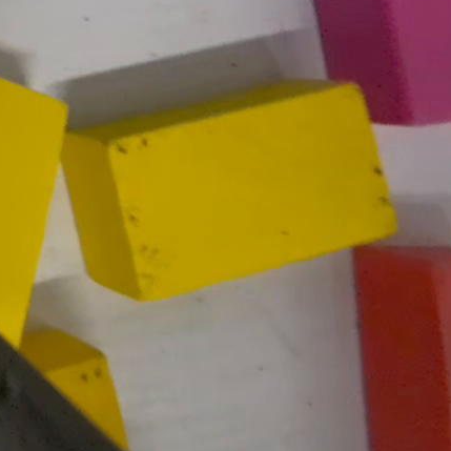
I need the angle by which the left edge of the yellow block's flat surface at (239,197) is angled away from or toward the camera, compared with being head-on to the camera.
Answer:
46 degrees toward the camera.
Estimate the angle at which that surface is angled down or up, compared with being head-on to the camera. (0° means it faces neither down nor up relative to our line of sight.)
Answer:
9 degrees down.
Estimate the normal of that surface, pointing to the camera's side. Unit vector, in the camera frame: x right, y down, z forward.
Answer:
(0.71, 0.13, -0.70)
